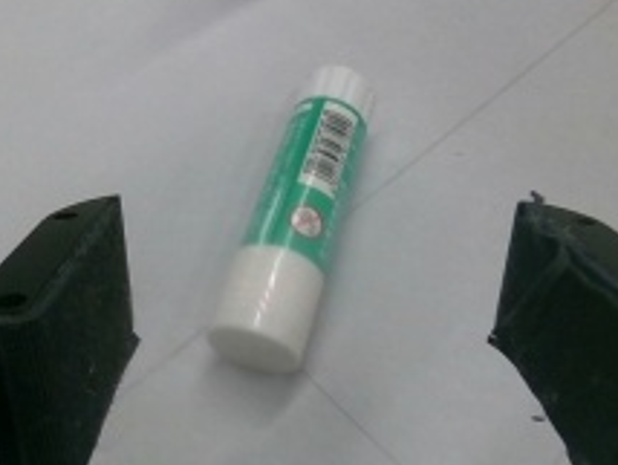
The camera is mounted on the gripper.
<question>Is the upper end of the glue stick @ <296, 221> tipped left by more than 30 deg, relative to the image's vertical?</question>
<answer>no</answer>
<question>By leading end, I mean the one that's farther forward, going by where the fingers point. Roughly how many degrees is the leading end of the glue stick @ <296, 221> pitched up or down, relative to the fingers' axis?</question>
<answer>up by 47 deg</answer>
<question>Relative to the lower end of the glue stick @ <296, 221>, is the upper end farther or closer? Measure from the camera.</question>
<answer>farther</answer>
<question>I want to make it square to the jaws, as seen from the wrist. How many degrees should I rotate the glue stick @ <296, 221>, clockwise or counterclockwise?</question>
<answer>turn it counterclockwise by 21 deg</answer>
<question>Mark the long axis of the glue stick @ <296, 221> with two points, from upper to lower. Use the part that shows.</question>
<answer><343, 67> and <250, 367></answer>
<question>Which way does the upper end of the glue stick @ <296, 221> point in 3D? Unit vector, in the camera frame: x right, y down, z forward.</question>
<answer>x=0.24, y=-0.81, z=0.53</answer>
